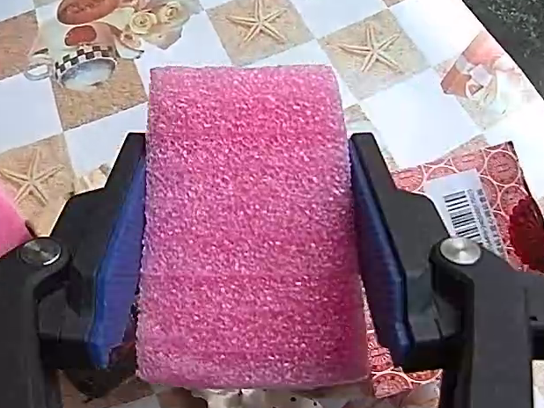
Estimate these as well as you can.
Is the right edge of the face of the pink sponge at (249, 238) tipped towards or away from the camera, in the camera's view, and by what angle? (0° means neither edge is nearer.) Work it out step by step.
Normal (right, down, forward): (0.07, -0.22, -0.97)
Result: 2° away.

